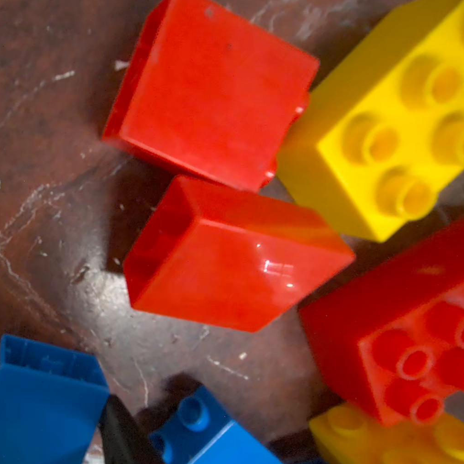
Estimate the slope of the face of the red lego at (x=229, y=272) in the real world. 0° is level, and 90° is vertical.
27 degrees

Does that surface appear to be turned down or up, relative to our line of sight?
down

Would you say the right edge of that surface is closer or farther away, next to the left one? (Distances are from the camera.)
farther away

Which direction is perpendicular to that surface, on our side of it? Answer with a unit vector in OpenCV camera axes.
(0.39, 0.63, -0.67)

